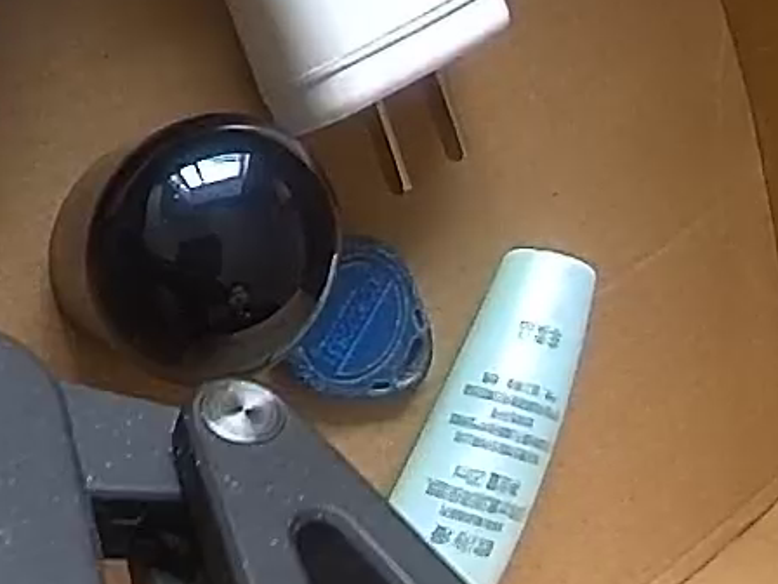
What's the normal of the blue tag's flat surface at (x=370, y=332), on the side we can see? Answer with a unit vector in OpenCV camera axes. [0.51, 0.04, -0.86]
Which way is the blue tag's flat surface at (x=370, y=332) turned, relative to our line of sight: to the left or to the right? Right
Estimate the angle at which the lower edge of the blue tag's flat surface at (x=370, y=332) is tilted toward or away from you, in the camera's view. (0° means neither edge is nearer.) Away by 5°
